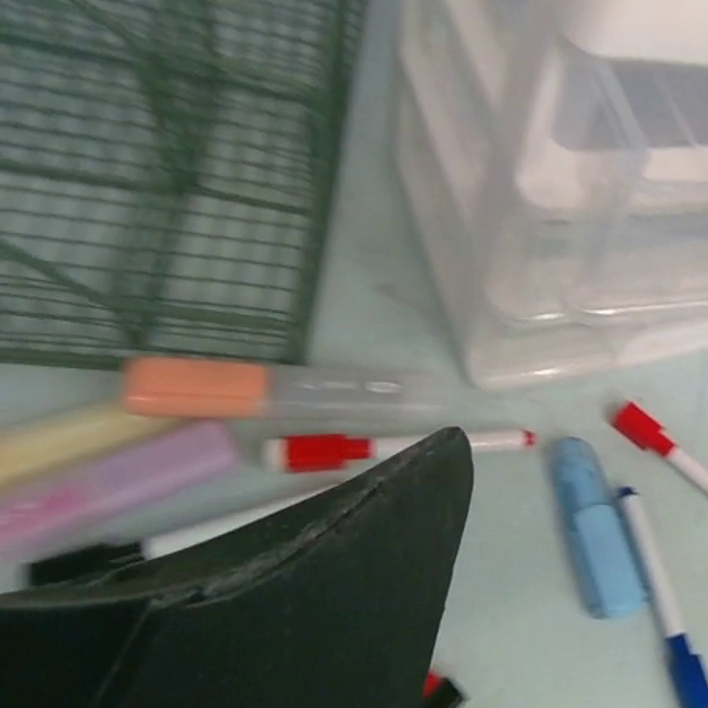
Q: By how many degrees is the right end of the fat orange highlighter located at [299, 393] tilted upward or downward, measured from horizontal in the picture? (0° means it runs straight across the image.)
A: Down by 2°
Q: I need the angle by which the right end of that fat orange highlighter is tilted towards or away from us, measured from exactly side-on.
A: Away by 11°
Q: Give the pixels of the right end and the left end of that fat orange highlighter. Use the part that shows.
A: [445, 397] and [123, 388]
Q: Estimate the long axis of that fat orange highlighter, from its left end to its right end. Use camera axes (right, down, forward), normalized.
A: [0.97, 0.07, 0.24]
